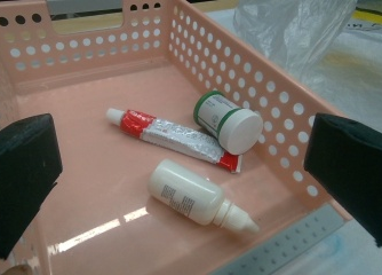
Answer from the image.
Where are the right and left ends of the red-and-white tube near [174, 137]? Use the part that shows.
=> [242, 162] and [107, 112]
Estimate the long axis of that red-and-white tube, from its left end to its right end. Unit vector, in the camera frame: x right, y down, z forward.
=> x=0.94, y=0.34, z=-0.05
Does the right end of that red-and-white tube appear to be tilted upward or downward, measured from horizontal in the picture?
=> Down.
